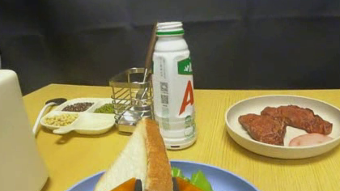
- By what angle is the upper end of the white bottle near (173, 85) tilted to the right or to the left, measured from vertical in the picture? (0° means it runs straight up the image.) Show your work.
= Ends: upper (169, 21); lower (176, 149)
Result: 3° to the left
